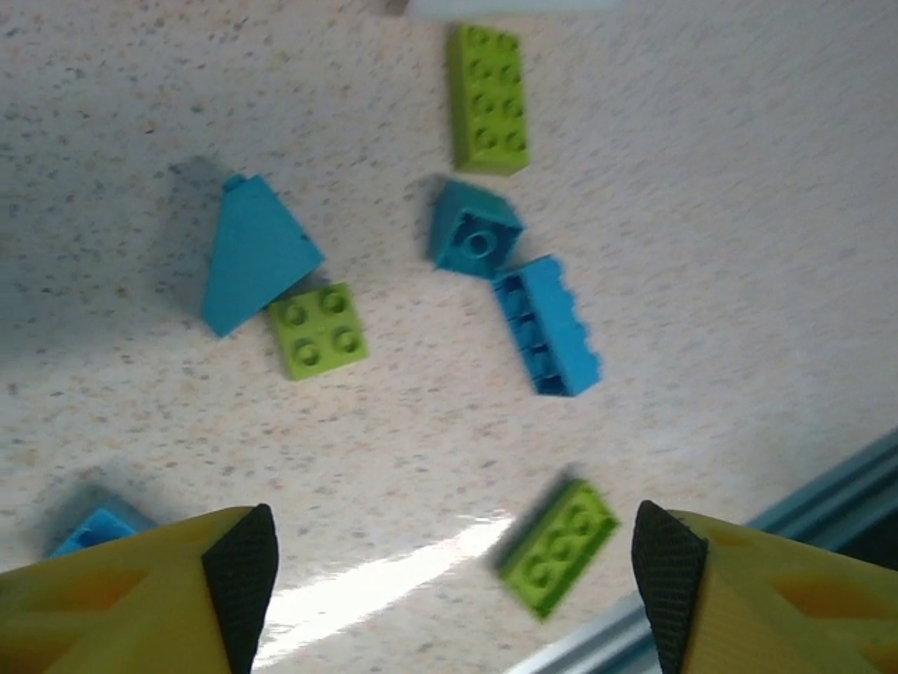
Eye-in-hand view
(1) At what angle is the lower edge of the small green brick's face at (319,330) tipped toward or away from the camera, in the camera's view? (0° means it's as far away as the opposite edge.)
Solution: 4° toward the camera.
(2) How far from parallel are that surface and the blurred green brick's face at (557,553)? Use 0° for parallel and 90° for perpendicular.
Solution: 8°.
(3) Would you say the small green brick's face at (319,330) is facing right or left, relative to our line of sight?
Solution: Right.
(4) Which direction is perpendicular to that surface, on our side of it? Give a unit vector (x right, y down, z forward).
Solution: x=0.39, y=-0.05, z=-0.92
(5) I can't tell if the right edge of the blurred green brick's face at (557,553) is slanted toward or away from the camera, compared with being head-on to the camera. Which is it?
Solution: Away from the camera.
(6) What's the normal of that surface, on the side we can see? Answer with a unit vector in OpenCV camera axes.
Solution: x=0.31, y=-0.17, z=-0.93
